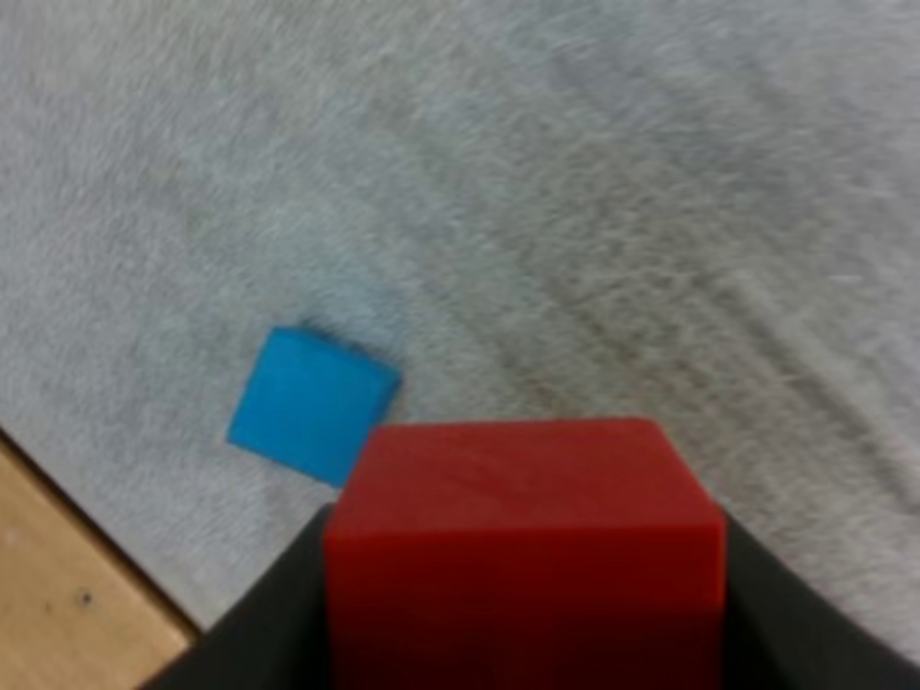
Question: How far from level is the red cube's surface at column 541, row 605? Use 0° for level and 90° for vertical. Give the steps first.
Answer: Normal (right, down, forward): (0.01, 0.13, -0.99)
Up: (-0.03, 0.01, -1.00)
Result: 7 degrees

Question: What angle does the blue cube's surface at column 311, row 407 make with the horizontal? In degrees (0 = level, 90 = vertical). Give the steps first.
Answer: Normal (right, down, forward): (0.01, -0.01, -1.00)
Up: (-0.03, 0.01, -1.00)
Result: 3 degrees

